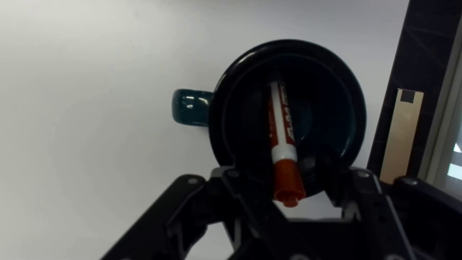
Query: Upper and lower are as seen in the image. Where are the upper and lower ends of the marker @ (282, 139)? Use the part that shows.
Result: (275, 73) and (289, 207)
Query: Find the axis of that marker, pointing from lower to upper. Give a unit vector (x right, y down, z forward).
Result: [0.04, -0.78, 0.63]
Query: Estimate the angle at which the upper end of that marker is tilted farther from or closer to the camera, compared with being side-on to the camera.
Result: Farther from the camera by 39°.
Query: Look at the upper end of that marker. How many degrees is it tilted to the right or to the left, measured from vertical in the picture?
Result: To the left by 6°.
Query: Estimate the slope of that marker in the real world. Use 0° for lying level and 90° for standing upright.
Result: 46°.
